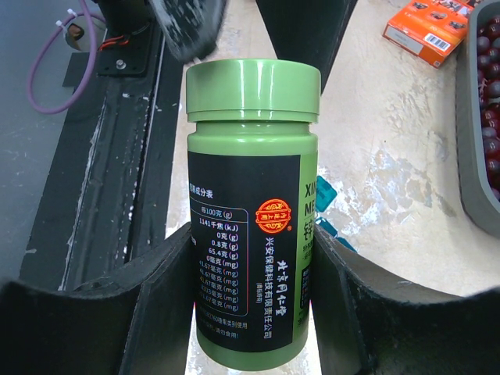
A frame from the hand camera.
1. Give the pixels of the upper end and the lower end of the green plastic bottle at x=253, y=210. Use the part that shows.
x=250, y=59 and x=256, y=370
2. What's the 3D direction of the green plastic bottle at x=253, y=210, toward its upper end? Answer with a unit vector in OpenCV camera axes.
x=-0.02, y=-0.98, z=-0.19
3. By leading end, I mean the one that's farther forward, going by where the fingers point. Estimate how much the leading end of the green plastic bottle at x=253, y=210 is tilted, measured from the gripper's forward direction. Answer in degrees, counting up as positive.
52
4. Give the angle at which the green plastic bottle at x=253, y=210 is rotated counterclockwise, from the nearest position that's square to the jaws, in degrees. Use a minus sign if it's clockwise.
1
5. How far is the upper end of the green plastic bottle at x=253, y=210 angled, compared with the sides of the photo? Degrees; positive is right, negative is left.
-1
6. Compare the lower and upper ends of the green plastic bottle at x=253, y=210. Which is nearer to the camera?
Upper
